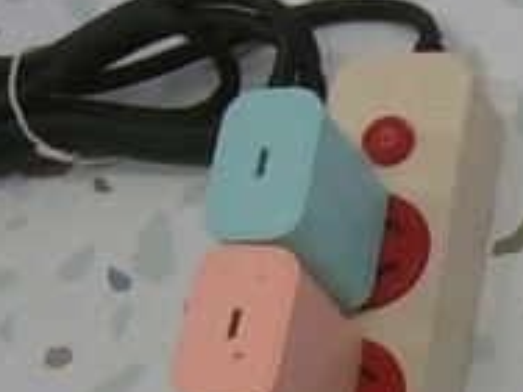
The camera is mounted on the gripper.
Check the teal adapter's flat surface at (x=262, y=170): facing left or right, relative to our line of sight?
Left

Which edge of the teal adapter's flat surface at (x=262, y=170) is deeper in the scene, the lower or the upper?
Upper

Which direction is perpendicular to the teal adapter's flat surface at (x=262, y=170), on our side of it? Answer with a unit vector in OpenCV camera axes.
(-0.49, -0.49, -0.72)

